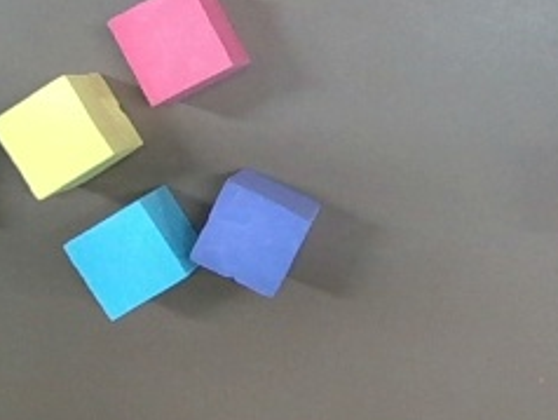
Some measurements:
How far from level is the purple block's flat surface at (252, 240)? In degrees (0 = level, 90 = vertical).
2°
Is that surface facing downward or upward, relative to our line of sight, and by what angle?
downward by 11°
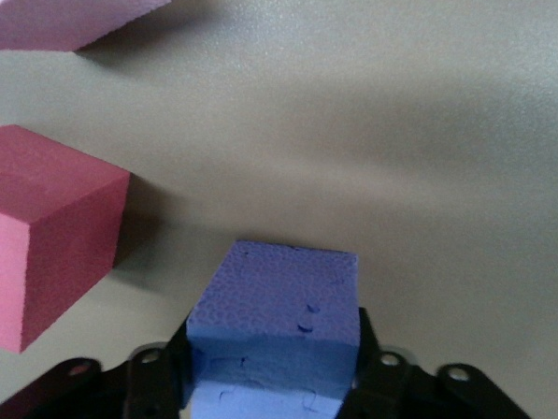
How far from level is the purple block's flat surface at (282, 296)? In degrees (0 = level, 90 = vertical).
89°
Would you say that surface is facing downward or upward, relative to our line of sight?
upward
